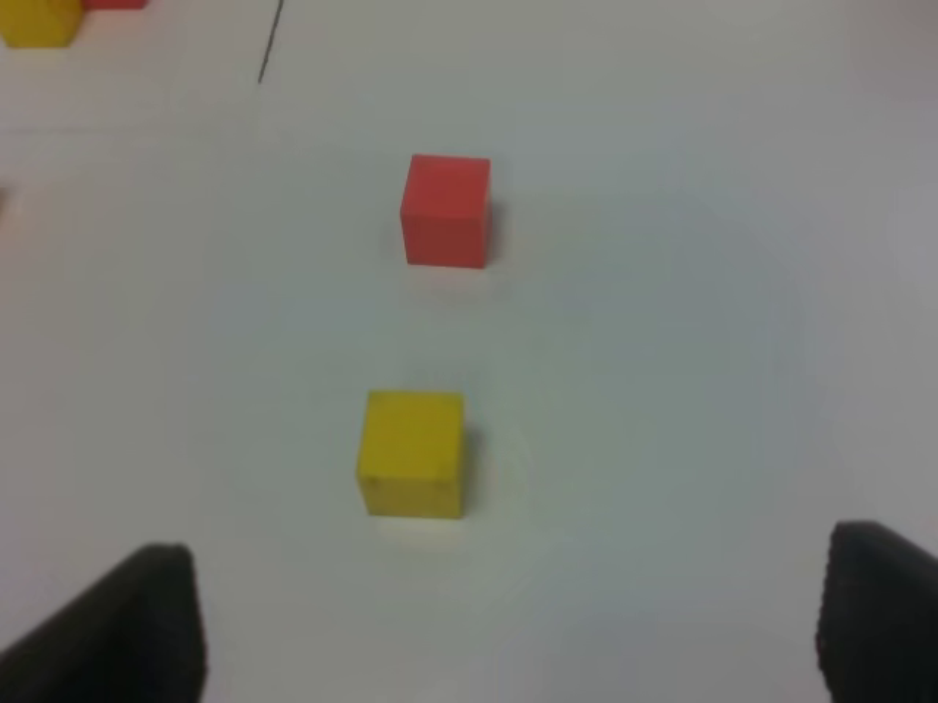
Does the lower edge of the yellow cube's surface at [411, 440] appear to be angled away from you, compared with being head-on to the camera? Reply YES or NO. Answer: NO
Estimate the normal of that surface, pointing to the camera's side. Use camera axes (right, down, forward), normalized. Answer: (-0.01, -0.53, -0.85)
